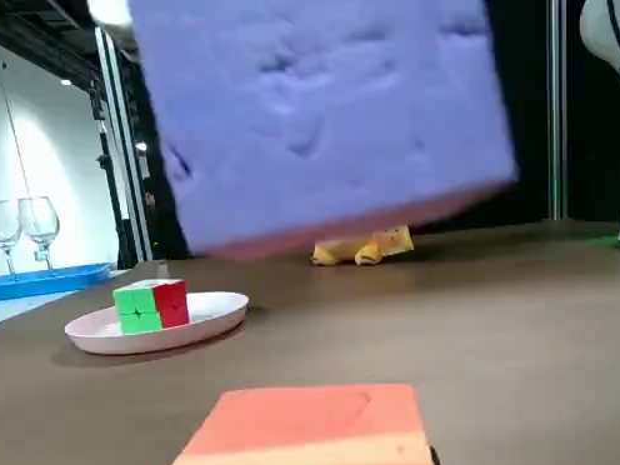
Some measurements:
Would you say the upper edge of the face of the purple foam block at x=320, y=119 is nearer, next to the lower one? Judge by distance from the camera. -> no
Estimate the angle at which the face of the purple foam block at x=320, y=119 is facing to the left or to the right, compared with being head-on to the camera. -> left by 5 deg
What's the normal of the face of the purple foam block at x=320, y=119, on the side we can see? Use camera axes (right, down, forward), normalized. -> [-0.11, -0.13, -0.99]
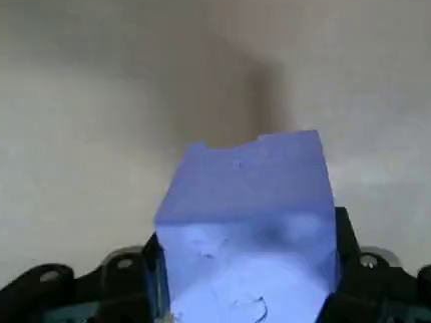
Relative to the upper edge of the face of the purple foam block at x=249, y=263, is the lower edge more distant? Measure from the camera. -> yes
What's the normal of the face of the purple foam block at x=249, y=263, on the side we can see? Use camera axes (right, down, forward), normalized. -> [-0.13, 0.35, -0.93]
